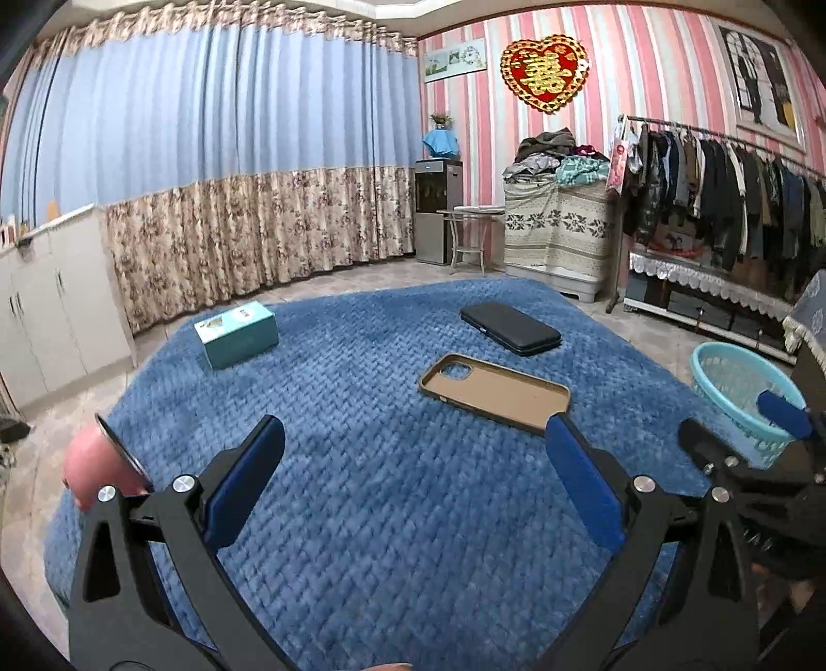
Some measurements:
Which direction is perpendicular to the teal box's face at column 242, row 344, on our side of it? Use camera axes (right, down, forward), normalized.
[0.74, 0.25, -0.63]
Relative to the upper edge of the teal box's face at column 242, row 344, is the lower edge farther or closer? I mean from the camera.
farther
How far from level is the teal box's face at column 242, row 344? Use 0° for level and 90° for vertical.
87 degrees
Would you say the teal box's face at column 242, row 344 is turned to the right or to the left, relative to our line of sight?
right
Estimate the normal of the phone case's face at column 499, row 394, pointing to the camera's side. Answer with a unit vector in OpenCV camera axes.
[-0.03, -0.89, -0.45]
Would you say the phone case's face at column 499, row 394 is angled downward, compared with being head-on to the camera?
no
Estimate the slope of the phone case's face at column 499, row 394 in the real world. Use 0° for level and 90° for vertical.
0 degrees
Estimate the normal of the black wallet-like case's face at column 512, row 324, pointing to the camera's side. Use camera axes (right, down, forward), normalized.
[-0.05, -0.89, -0.45]
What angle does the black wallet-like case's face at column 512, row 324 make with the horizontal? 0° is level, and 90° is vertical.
2 degrees
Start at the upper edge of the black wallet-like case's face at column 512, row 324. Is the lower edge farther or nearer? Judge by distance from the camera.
nearer
